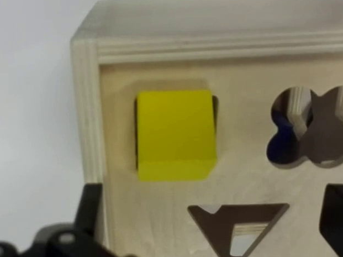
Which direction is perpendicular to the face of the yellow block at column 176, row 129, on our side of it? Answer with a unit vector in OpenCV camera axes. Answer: (0.02, -0.19, -0.98)
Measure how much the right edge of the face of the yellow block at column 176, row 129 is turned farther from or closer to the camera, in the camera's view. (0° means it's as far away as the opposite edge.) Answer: 2 degrees farther
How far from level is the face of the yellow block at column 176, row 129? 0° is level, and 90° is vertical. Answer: 34 degrees
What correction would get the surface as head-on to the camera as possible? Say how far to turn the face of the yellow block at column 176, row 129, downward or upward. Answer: turn it 11 degrees down
